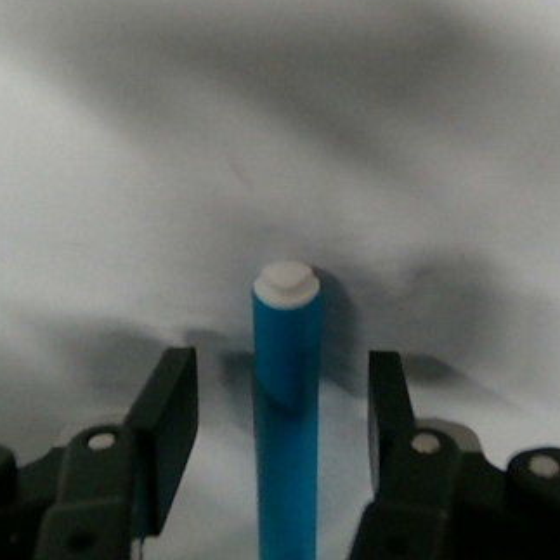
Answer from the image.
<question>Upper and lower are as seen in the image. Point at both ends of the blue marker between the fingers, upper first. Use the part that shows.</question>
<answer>(287, 262) and (285, 559)</answer>
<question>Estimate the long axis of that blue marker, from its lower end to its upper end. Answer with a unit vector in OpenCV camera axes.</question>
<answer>(0.00, -0.88, -0.47)</answer>
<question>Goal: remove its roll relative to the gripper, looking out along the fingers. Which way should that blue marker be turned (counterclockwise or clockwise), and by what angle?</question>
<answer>turn it 2° counterclockwise</answer>
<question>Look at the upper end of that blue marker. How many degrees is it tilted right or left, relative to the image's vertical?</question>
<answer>0°</answer>
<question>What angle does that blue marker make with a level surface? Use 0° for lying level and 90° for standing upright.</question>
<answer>0°</answer>
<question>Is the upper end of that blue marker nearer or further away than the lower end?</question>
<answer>nearer</answer>
